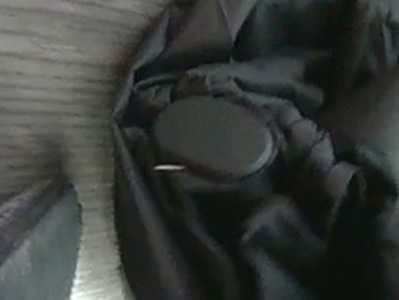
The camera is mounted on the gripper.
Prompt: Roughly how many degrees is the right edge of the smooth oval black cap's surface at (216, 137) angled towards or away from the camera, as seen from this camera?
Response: 4° towards

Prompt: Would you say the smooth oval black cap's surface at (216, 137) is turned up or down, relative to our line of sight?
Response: up

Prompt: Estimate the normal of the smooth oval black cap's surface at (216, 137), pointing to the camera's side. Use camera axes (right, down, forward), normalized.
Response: (-0.08, -0.58, -0.81)

